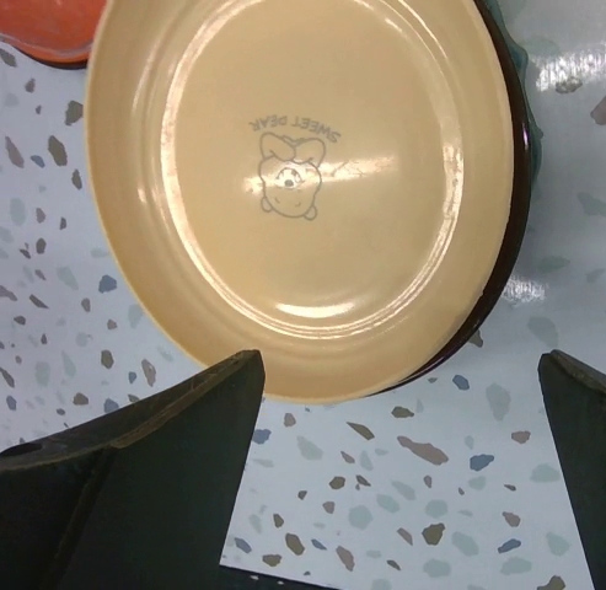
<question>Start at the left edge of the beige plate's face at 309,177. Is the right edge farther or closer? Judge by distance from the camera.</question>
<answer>Closer</answer>
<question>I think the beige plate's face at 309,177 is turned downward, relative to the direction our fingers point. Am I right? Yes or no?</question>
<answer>No</answer>
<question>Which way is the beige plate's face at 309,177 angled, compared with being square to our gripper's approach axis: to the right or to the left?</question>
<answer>Left</answer>
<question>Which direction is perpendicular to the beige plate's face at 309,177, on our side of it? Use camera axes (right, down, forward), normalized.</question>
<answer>[-0.57, 0.24, -0.79]</answer>
